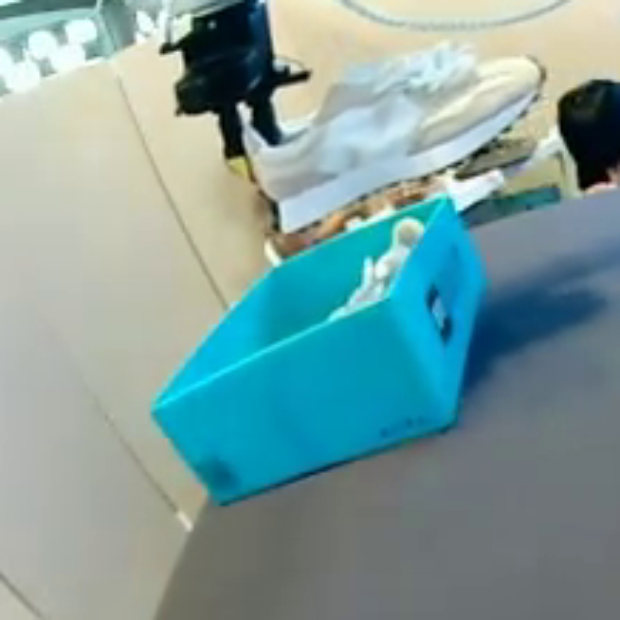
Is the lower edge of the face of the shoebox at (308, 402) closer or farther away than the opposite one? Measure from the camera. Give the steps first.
Normal (right, down, forward): x=-0.29, y=0.43, z=-0.85
Result: Farther away.
